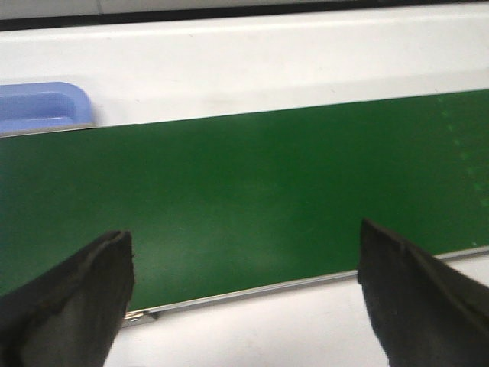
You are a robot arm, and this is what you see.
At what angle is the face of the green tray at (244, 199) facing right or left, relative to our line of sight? 5 deg right
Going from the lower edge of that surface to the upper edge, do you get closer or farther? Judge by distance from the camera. farther
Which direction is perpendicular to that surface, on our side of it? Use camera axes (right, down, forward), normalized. (0.08, -0.38, -0.92)
